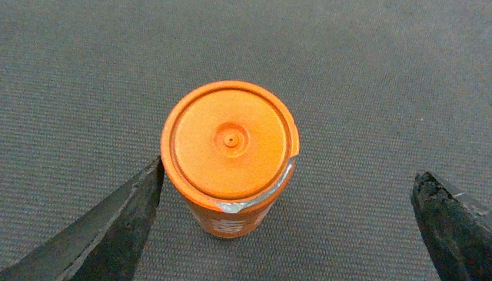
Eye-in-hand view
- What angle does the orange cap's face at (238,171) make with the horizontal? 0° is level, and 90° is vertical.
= 4 degrees
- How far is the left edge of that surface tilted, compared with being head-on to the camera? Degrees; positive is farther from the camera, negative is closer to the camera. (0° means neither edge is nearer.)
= -1
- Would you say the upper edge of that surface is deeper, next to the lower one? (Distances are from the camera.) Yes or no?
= Yes
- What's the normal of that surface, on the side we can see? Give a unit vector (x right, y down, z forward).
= x=0.05, y=-0.37, z=-0.93
